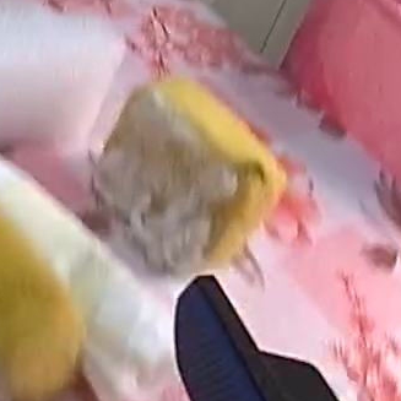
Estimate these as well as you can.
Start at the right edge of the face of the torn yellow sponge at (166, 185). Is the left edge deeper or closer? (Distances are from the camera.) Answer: deeper
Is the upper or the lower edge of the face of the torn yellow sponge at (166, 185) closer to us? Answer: upper
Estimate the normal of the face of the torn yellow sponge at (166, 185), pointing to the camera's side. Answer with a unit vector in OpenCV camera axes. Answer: [-0.58, 0.21, -0.79]
